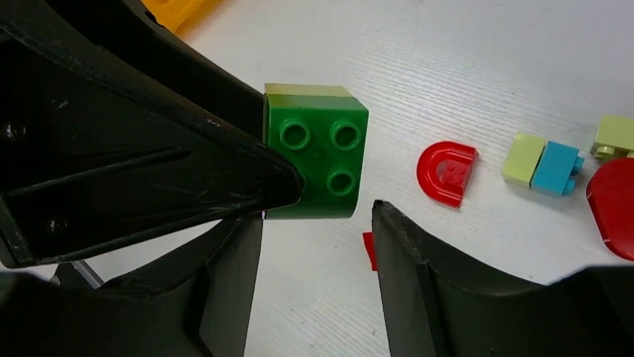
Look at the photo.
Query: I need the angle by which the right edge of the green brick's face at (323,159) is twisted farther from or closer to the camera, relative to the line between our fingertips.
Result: Farther by 7°
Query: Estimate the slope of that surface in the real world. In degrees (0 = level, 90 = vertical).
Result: 45°
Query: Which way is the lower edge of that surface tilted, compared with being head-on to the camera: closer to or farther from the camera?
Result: Farther
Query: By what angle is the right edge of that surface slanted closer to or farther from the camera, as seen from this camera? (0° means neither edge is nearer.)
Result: Farther by 7°
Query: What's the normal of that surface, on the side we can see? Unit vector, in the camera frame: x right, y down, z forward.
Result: [0.11, 0.33, -0.94]
